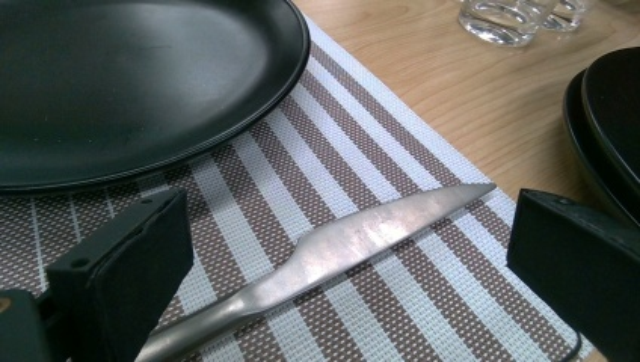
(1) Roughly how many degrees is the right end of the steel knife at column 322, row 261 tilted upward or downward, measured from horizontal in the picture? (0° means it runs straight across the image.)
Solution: 28° up
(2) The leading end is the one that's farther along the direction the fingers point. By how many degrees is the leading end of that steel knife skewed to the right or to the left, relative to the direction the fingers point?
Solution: 61° right
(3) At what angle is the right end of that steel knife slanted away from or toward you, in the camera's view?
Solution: 23° away
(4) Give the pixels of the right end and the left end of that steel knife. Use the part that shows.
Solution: column 486, row 173 and column 137, row 358
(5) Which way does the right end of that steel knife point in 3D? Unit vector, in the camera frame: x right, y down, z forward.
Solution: (0.85, -0.36, 0.38)
